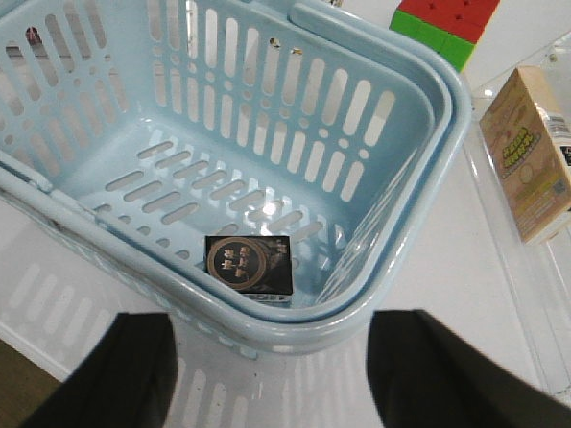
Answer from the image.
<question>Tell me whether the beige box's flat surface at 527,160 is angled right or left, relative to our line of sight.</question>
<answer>Left</answer>
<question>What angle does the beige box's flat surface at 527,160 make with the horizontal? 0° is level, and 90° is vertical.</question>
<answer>90 degrees</answer>
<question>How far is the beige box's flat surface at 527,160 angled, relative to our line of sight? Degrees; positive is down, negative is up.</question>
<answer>-4</answer>
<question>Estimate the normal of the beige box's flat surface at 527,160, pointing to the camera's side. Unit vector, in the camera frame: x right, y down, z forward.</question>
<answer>[-0.99, 0.00, -0.16]</answer>
